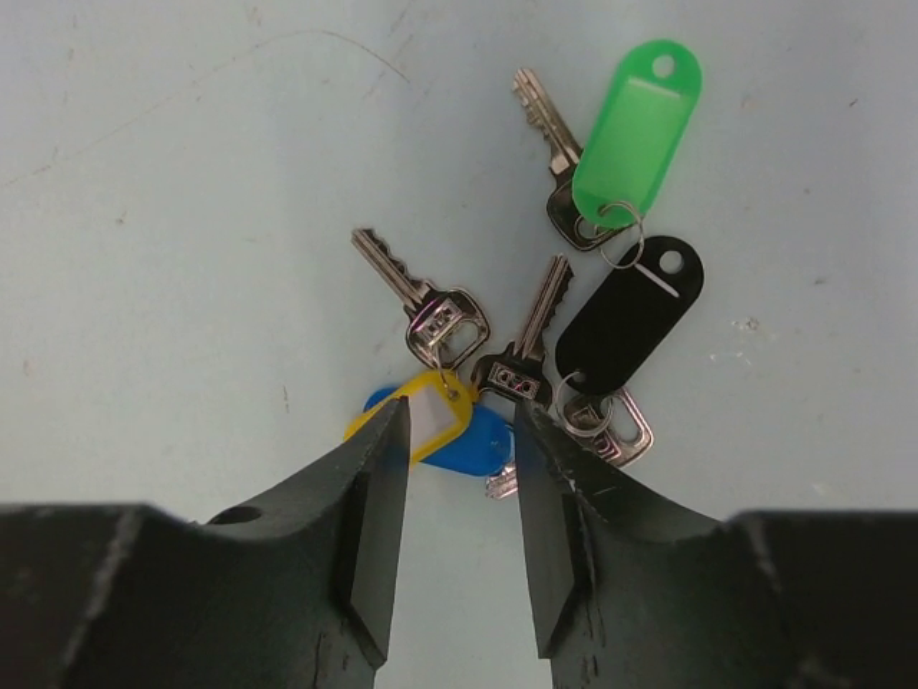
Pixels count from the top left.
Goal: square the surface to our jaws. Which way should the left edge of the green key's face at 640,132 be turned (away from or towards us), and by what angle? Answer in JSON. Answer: {"turn": "towards", "degrees": 15}
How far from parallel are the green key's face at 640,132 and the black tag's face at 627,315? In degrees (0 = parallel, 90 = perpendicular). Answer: 2 deg
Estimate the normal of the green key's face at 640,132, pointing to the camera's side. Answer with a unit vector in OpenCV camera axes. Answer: (-0.28, 0.09, -0.96)
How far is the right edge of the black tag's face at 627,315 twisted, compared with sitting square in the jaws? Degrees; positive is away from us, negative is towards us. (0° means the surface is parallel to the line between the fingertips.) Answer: -15
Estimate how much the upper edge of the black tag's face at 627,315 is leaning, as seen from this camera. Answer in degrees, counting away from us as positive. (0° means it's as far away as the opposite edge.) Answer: 0
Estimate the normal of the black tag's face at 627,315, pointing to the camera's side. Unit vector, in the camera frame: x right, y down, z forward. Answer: (-0.28, 0.06, -0.96)
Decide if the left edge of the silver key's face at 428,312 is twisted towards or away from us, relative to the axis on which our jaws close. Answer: Away
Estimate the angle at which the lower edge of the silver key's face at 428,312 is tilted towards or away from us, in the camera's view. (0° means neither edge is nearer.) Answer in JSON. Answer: {"direction": "away", "degrees": 2}
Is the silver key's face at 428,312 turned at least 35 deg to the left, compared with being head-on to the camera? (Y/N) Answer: N
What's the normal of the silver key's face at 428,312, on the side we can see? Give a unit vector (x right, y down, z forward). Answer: (-0.29, 0.09, -0.95)
